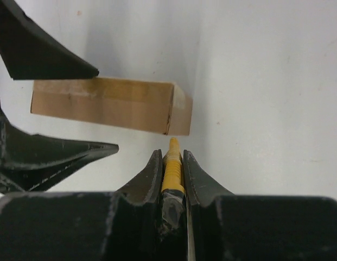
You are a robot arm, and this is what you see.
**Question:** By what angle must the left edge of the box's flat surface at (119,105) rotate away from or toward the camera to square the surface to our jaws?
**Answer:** turn it toward the camera by 16 degrees

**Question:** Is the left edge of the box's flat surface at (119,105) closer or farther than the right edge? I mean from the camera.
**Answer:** farther

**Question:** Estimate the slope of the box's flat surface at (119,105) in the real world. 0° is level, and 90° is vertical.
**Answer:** 3 degrees

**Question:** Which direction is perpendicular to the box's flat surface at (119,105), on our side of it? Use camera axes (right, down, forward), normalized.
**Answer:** (-0.31, 0.01, -0.95)

